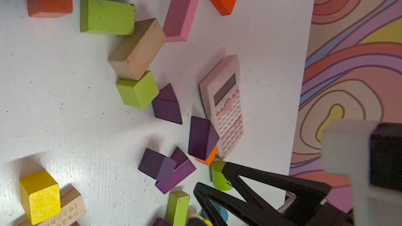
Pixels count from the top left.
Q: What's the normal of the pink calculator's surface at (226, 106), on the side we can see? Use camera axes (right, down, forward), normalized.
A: x=0.84, y=0.22, z=-0.49
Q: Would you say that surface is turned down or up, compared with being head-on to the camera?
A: Down.
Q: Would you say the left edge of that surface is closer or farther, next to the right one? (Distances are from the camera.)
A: Closer.
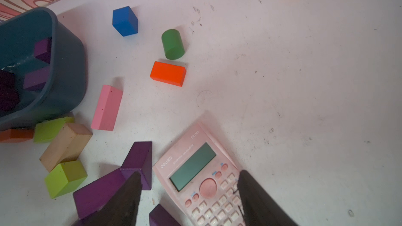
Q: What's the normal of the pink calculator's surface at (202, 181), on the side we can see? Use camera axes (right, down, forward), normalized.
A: x=-0.08, y=-0.10, z=-0.99
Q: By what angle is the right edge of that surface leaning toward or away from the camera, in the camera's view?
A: 4° toward.
